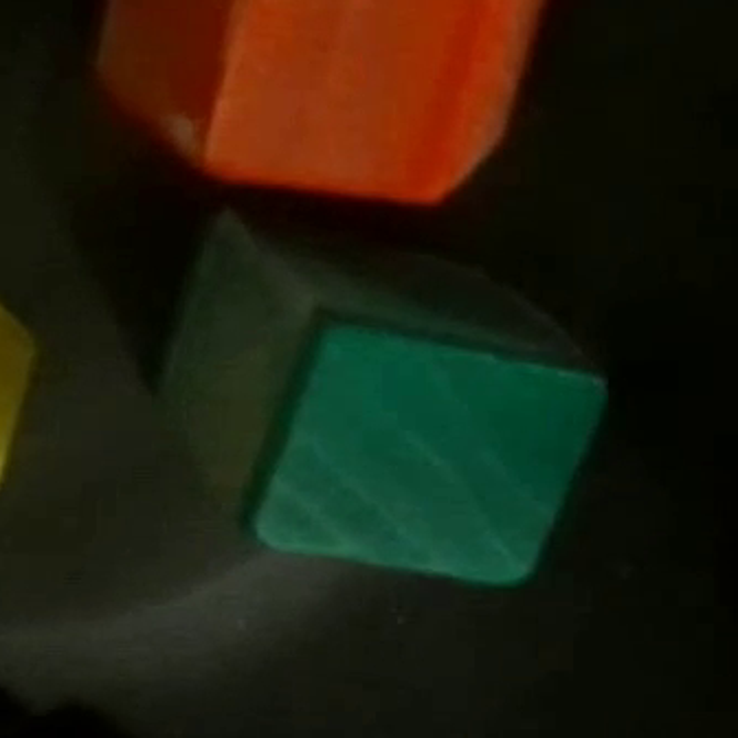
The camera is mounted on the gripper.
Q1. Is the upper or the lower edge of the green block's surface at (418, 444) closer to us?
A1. The upper edge

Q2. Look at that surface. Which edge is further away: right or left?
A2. The right edge

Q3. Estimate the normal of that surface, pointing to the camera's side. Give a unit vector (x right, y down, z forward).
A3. [0.19, 0.43, -0.88]

